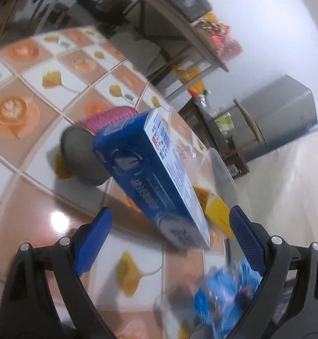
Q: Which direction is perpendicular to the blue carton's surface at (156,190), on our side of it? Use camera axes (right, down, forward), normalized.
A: (-0.14, 0.68, -0.72)
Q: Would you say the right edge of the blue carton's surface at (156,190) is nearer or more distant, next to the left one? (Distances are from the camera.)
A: nearer
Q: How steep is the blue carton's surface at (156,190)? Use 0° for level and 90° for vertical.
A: 89 deg
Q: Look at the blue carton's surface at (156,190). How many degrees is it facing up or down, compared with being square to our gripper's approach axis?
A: down by 26 deg
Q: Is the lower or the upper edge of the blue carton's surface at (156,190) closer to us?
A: upper
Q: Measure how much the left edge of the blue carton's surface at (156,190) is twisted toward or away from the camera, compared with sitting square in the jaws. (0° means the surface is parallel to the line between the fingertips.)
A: away by 5 deg
